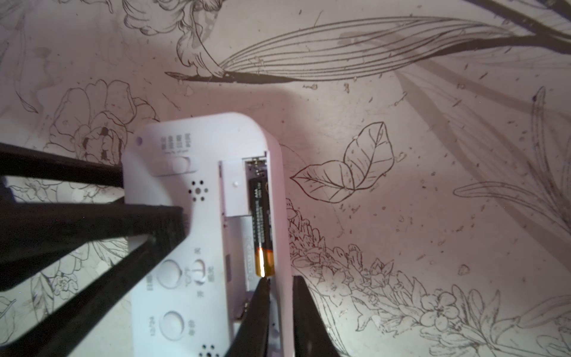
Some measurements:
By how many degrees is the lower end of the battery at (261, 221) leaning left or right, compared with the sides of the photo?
Right by 5 degrees
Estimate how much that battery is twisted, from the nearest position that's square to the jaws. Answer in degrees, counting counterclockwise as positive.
7
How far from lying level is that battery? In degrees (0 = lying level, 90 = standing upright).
0 degrees
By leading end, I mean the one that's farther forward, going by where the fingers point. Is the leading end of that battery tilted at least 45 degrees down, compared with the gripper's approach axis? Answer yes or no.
No
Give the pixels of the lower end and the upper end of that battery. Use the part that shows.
(265, 276) and (256, 171)
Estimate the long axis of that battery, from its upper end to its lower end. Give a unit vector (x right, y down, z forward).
x=0.10, y=1.00, z=-0.01
